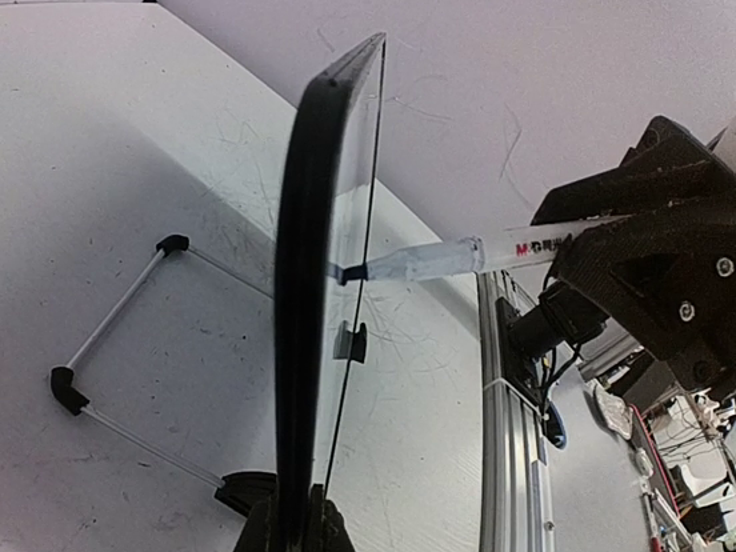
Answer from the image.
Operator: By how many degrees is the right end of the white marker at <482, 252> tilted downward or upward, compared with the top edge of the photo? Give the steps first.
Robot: Ends: right <624, 223>; left <340, 280>
Result: up by 11°
